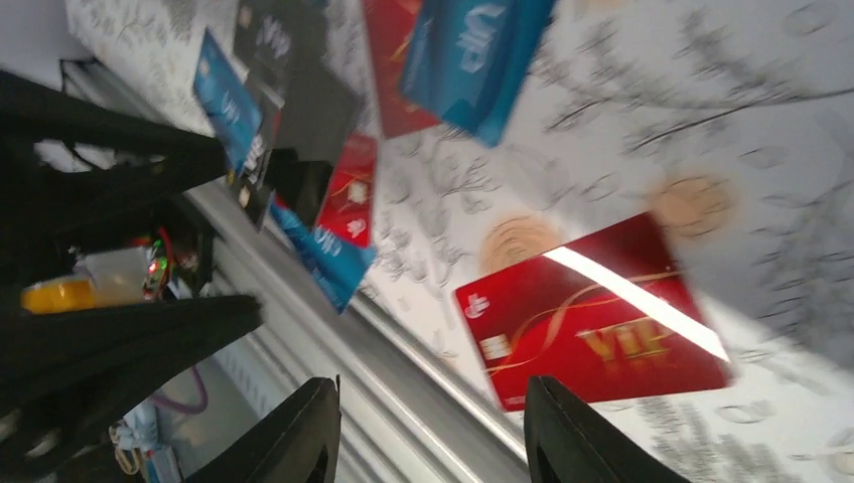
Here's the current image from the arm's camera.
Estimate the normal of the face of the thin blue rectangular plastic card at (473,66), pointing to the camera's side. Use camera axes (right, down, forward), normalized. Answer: [-0.65, 0.21, -0.73]
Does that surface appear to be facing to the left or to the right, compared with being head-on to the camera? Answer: left
